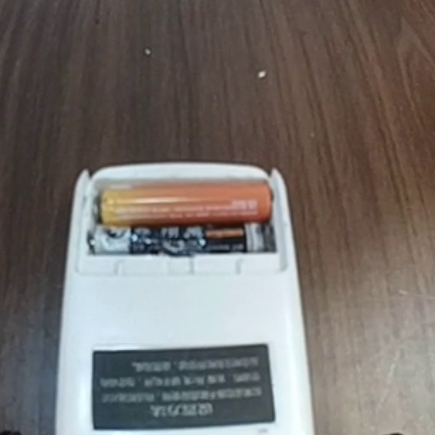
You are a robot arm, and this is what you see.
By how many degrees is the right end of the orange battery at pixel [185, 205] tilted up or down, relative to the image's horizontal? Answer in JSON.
{"direction": "up", "degrees": 2}
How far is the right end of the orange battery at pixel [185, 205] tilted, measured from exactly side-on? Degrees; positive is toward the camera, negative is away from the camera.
0
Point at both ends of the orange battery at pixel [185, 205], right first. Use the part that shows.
[271, 202] and [99, 207]
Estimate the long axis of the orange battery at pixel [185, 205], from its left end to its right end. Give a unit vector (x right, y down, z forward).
[1.00, -0.03, 0.07]
